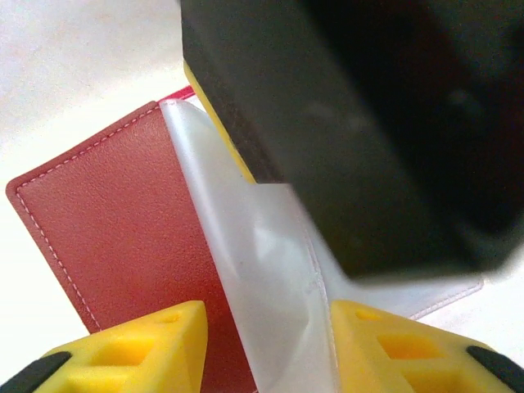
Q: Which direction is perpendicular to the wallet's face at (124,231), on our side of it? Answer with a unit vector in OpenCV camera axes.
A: (-0.01, -0.08, -1.00)
